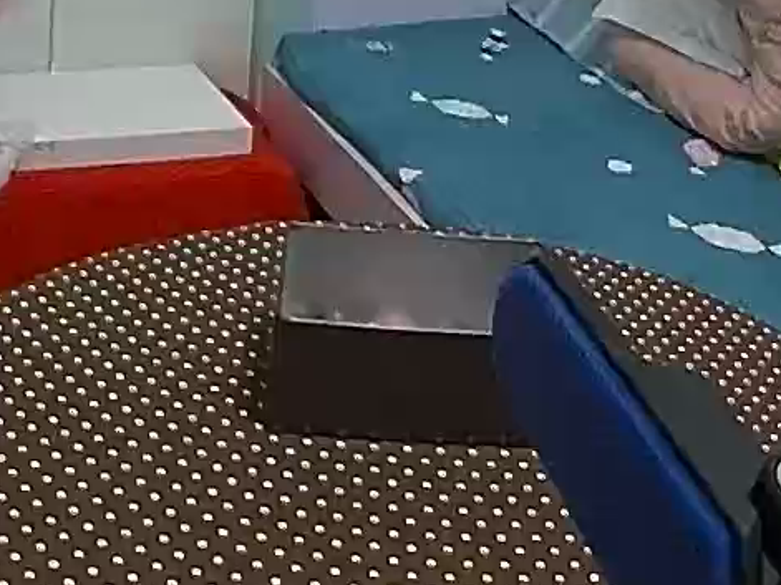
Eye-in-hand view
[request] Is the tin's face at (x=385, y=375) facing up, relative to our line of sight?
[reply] No.
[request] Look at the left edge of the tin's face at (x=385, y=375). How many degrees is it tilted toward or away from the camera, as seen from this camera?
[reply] Toward the camera by 2 degrees.
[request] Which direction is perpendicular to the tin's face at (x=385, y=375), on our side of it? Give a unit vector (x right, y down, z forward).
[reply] [0.04, 0.53, -0.85]
